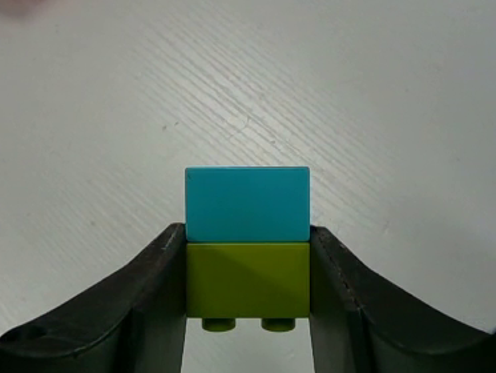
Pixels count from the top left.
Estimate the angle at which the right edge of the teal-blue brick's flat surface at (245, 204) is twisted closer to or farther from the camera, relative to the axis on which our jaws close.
1 deg farther
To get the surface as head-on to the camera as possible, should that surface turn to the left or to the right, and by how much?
0 deg
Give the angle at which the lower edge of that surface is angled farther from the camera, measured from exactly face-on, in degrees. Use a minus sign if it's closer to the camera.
0
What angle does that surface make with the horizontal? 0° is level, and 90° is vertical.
15 deg
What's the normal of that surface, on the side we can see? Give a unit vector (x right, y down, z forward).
x=0.00, y=-0.04, z=-1.00
